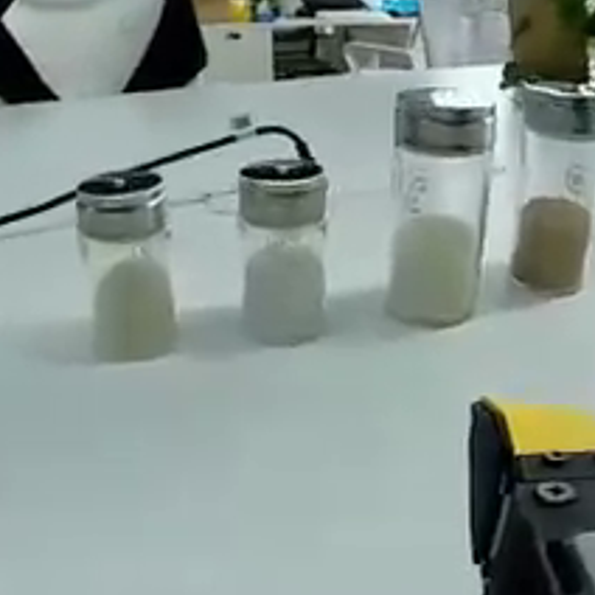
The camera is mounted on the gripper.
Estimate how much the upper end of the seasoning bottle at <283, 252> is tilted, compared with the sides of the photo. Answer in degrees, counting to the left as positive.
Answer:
0
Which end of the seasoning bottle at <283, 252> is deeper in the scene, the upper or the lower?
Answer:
lower
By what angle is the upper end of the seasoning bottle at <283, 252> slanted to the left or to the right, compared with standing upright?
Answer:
0 degrees
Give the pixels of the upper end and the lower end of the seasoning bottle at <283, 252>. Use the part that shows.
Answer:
<283, 161> and <283, 343>
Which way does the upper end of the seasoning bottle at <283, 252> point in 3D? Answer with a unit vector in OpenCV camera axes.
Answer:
x=0.01, y=-0.87, z=-0.50
